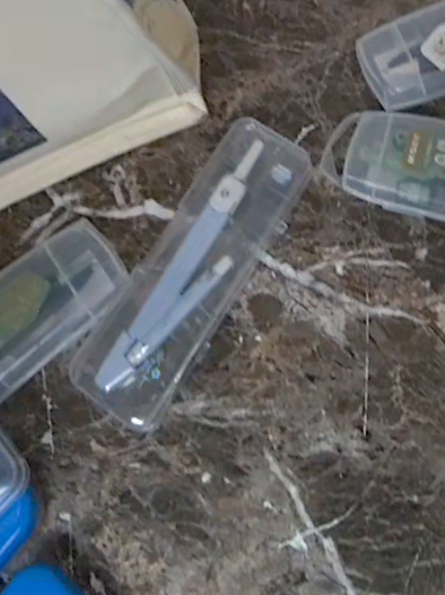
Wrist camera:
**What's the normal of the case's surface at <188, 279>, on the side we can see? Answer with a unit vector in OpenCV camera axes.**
x=-0.19, y=-0.24, z=-0.95

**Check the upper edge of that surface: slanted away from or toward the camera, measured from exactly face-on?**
Away

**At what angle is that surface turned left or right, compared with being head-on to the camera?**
Left by 14°

